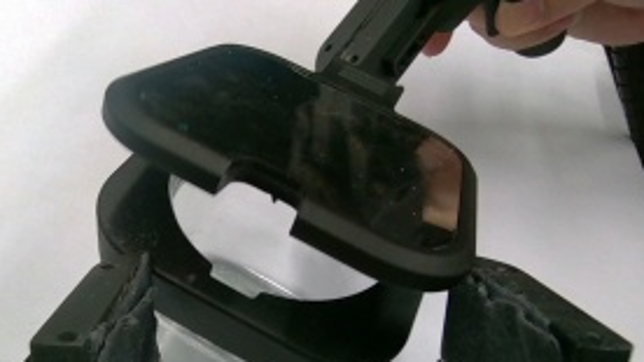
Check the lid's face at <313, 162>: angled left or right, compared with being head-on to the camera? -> Right.
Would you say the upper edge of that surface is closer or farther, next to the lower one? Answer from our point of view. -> Farther.
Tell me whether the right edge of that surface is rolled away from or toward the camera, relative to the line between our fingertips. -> Away from the camera.
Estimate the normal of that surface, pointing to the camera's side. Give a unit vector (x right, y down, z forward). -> (0.34, -0.77, -0.53)
